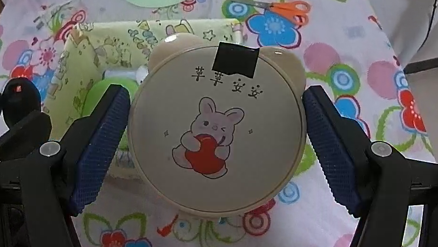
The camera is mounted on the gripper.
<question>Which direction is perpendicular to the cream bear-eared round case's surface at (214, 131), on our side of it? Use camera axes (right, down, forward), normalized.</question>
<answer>x=-0.08, y=-0.04, z=-1.00</answer>
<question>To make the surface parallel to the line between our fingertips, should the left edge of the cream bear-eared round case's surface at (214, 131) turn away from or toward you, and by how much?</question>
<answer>turn it toward me by 5°</answer>
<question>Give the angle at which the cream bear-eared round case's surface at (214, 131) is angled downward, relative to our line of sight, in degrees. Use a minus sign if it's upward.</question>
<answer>-1</answer>
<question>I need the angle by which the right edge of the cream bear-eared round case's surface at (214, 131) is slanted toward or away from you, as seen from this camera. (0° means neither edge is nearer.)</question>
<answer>toward me by 6°</answer>
